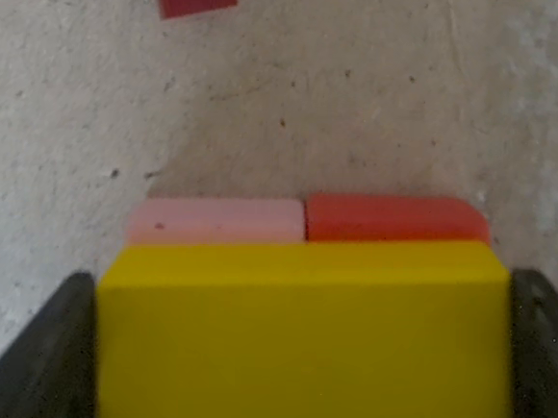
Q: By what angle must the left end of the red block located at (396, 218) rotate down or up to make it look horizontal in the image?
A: turn it down by 1°
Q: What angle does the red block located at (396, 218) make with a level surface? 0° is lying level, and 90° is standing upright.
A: 0°
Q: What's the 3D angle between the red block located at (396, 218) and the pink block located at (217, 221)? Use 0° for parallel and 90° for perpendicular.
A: 1°
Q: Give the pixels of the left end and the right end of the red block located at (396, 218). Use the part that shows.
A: (306, 217) and (489, 220)
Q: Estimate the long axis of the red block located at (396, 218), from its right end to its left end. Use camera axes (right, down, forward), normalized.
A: x=-1.00, y=-0.02, z=-0.01
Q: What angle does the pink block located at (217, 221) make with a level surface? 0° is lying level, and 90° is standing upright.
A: 0°
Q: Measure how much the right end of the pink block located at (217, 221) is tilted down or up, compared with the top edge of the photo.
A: 0°
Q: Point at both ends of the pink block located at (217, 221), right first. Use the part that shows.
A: (305, 220) and (127, 221)
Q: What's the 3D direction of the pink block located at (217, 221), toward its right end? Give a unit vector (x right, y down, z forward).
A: x=1.00, y=0.00, z=0.01
